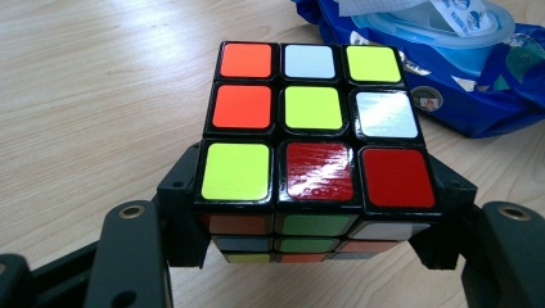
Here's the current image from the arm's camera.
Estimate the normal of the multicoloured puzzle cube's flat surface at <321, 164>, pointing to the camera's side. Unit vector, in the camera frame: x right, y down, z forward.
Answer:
[0.02, -0.44, -0.90]
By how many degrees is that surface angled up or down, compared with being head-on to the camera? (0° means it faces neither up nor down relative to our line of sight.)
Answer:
up by 24°
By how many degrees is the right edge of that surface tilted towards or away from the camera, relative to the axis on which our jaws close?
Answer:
away by 1°
